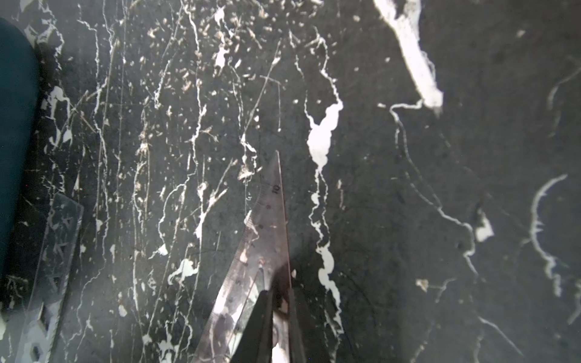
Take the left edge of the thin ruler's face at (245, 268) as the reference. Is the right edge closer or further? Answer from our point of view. Closer.
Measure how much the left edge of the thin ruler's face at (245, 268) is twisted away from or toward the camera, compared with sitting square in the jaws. Away by 15°.
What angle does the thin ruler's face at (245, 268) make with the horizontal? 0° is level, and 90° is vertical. 1°.
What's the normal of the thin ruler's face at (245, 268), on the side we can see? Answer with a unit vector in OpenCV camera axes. x=-0.23, y=-0.01, z=-0.97
